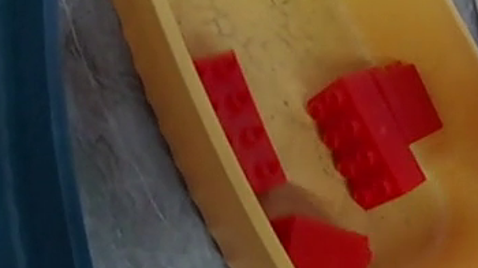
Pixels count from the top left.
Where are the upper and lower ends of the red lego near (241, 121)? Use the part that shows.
(211, 52) and (273, 190)
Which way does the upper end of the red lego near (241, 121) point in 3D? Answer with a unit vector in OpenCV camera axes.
[-0.41, -0.90, 0.15]
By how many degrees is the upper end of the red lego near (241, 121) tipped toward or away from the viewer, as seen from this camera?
10° away.
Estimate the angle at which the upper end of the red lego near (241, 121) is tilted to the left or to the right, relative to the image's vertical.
24° left.
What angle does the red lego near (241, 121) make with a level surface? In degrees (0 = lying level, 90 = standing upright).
0°.
